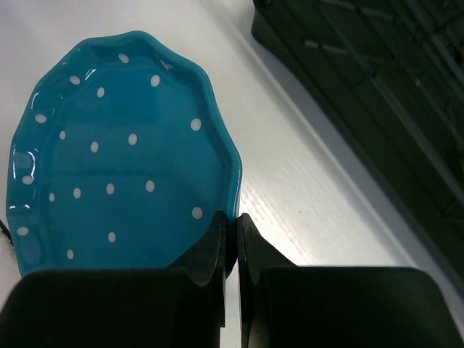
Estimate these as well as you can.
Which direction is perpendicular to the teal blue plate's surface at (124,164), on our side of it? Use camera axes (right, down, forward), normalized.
(-0.41, -0.05, -0.91)
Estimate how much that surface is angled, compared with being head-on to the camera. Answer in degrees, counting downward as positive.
-6
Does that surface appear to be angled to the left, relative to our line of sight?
Yes
